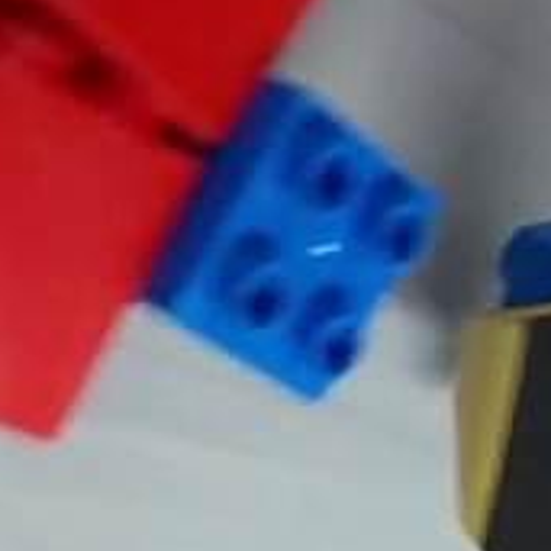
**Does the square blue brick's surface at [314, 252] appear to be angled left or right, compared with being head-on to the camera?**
Right.

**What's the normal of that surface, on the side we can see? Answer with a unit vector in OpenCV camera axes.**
x=0.56, y=0.39, z=-0.73

